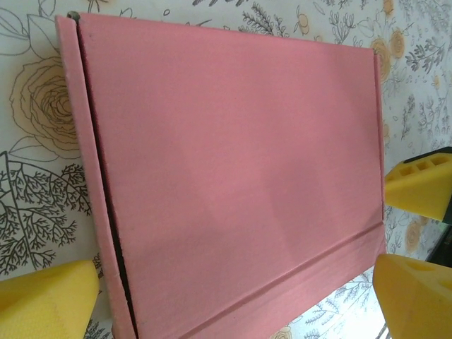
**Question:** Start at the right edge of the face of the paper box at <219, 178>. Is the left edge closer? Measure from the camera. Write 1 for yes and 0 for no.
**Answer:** 1

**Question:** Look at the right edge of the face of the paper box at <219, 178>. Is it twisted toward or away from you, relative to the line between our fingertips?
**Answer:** away

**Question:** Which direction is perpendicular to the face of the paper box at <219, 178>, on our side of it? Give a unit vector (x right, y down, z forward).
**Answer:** (0.56, 0.04, -0.83)

